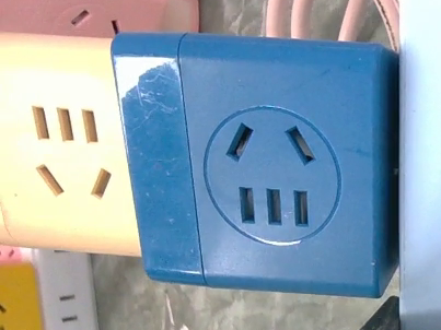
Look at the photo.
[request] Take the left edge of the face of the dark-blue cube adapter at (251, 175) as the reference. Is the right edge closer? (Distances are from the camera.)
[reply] Yep
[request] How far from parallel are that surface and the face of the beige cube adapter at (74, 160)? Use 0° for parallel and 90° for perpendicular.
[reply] 2 degrees
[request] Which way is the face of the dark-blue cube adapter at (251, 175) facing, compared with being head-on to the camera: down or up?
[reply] Down
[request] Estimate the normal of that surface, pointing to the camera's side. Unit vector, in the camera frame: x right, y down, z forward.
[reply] (-0.50, 0.14, -0.86)
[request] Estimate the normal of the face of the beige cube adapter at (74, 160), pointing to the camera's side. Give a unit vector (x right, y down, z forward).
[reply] (-0.52, 0.14, -0.84)
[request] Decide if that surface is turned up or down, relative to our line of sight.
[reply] Down
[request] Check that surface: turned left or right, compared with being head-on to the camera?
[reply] Left
